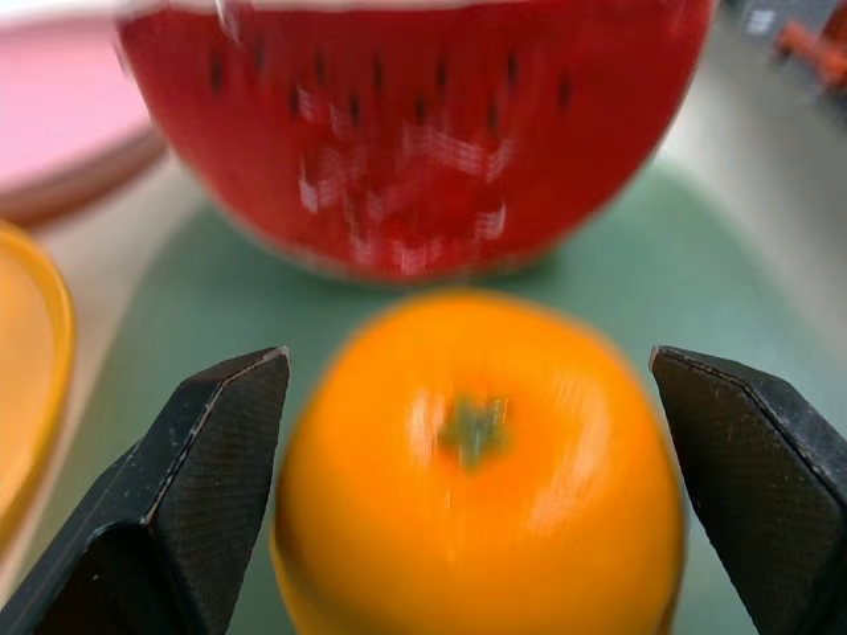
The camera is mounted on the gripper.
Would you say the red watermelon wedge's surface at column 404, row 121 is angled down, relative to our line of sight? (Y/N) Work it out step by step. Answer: Normal (right, down, forward): (-0.09, 0.52, -0.85)
Result: Y
